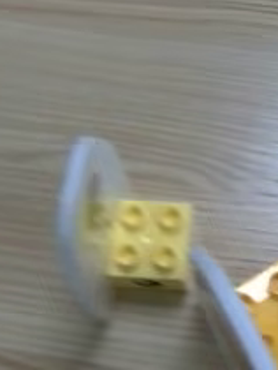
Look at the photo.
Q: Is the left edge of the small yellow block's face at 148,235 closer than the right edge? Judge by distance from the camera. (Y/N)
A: N
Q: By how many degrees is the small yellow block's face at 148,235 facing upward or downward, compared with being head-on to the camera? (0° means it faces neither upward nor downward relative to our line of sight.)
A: Upward by 12 deg
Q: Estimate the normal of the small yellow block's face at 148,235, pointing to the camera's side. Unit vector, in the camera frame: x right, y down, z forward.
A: [-0.22, -0.26, -0.94]
